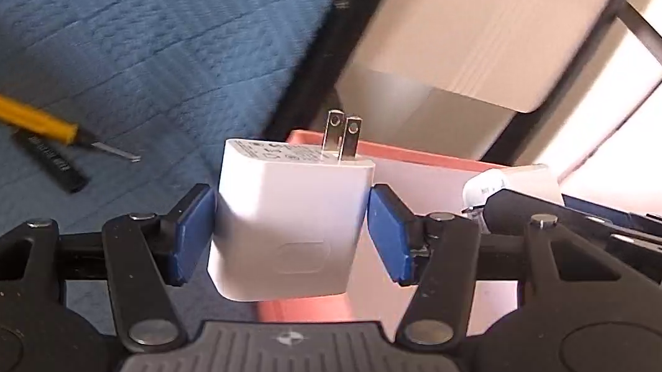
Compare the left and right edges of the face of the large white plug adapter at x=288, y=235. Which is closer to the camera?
left
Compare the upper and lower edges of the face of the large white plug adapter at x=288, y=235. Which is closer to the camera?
upper
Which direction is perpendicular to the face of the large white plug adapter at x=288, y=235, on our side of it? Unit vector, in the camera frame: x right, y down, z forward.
(0.26, 0.34, -0.90)
